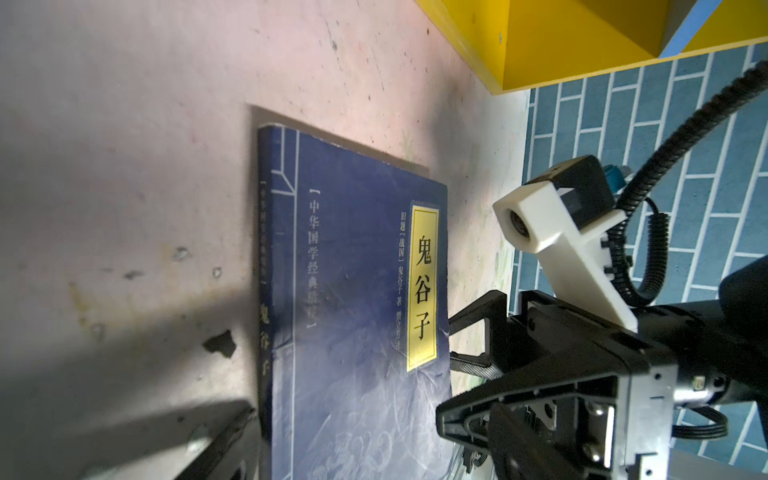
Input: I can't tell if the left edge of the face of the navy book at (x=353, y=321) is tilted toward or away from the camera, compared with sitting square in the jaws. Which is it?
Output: Toward
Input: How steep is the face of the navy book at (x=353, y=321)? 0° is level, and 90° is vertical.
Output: 7 degrees
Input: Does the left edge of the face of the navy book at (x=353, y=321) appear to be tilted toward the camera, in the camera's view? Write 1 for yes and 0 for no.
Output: 1
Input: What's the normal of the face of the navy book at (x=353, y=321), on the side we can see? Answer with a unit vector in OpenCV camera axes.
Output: x=0.79, y=0.02, z=-0.61
